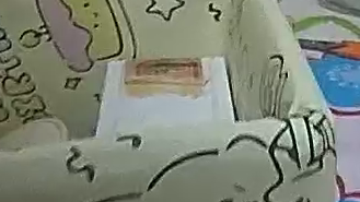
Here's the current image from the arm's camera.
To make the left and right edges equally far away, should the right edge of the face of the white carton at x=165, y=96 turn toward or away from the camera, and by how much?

Turn it 5 degrees away from the camera

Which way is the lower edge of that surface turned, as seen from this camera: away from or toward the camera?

Toward

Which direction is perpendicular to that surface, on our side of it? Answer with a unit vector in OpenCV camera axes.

(-0.02, -0.89, -0.46)

